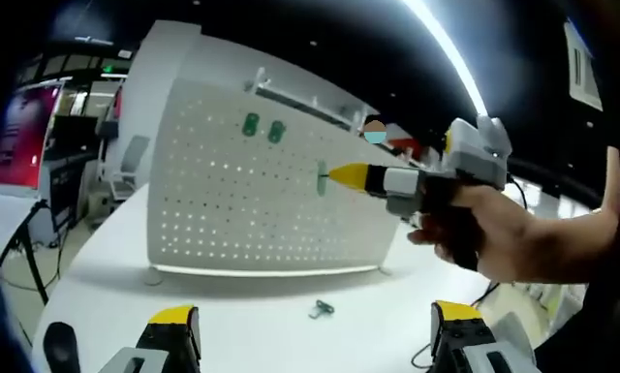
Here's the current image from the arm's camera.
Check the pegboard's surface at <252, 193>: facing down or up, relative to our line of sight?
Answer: down
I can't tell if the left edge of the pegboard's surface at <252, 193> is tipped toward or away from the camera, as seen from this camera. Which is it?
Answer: toward
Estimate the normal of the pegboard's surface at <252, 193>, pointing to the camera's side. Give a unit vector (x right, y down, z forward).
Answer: [0.49, 0.21, -0.85]
